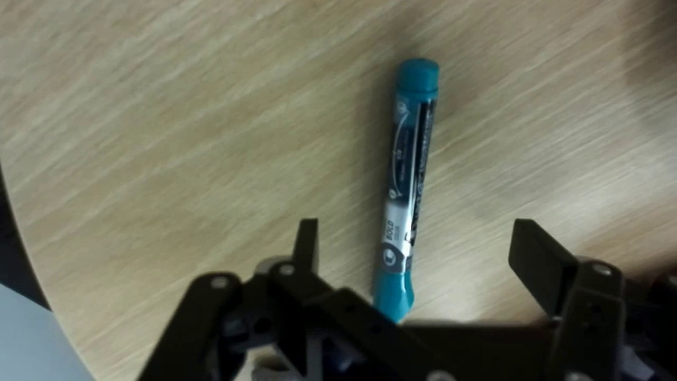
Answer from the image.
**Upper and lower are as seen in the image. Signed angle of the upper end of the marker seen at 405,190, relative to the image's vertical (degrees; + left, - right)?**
-7

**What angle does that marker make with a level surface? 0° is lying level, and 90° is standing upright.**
2°

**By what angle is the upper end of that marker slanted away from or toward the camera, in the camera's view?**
34° toward

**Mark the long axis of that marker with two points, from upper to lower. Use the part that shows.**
420,58 and 389,320

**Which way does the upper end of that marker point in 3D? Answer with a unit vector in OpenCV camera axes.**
(0.01, -0.86, -0.51)

